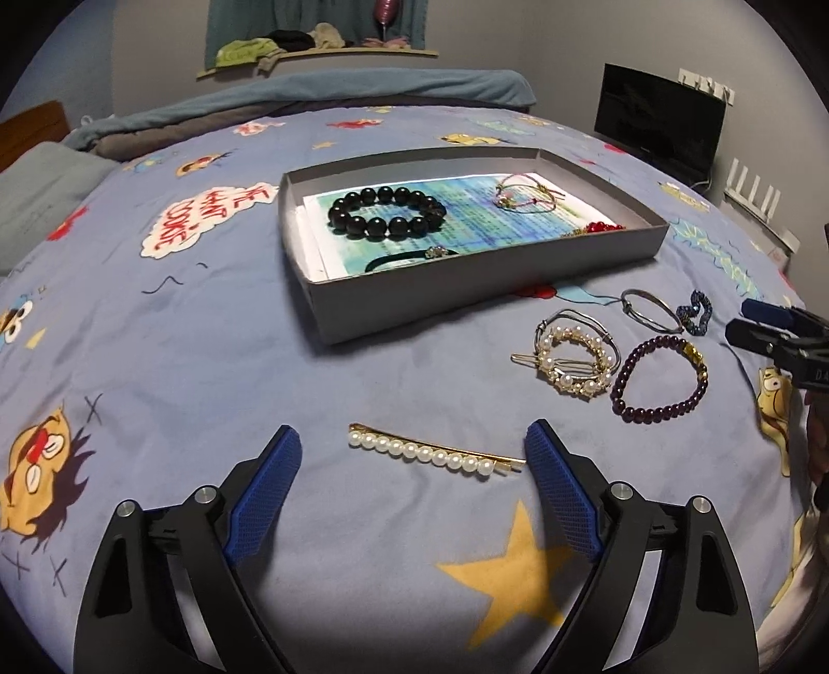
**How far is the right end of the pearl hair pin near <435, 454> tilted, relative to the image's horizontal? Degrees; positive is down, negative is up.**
12

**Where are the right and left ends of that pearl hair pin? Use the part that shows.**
<524, 470> and <347, 433>

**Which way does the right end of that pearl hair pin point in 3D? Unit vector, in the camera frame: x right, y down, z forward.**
[0.97, 0.17, -0.17]

